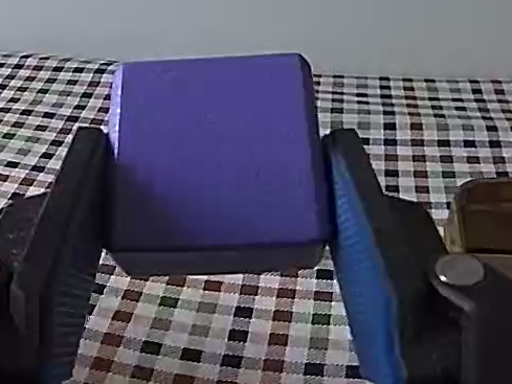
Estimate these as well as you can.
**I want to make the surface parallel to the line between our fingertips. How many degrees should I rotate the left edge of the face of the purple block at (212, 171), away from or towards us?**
turn it 7° towards us

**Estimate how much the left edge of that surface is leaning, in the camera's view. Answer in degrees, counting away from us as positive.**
7

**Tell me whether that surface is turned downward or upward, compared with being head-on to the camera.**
up

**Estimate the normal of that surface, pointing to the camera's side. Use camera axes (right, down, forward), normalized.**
x=-0.05, y=-0.24, z=-0.97

